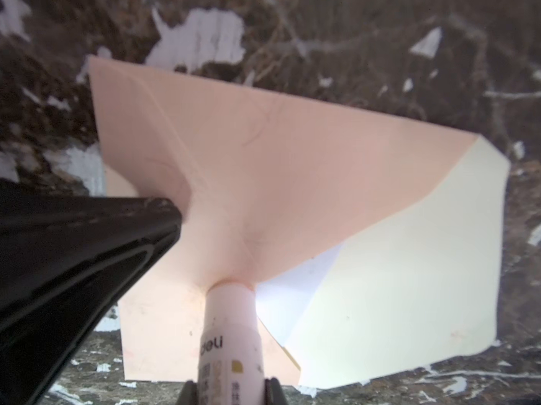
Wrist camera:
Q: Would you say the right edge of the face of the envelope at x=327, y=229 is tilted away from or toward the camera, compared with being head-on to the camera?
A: Away from the camera.
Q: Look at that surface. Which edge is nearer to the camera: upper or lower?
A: The upper edge.
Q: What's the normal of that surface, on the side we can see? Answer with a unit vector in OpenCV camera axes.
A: (0.16, 0.52, -0.84)
